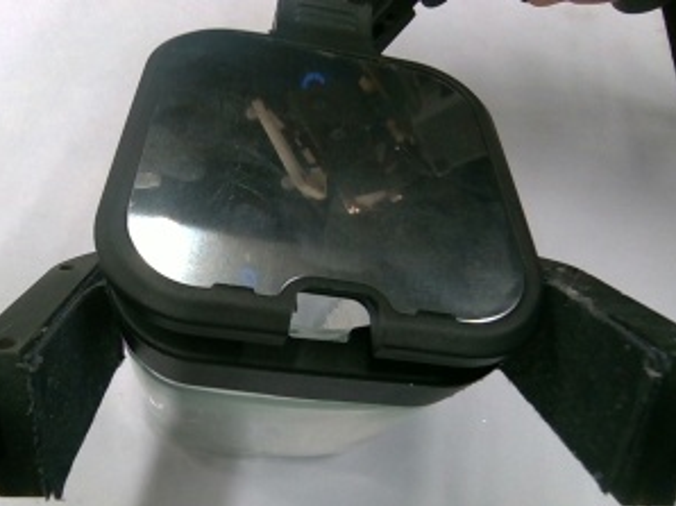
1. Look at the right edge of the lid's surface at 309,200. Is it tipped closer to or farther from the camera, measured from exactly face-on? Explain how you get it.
Normal (right, down, forward): (0.26, -0.49, -0.83)
Result: farther
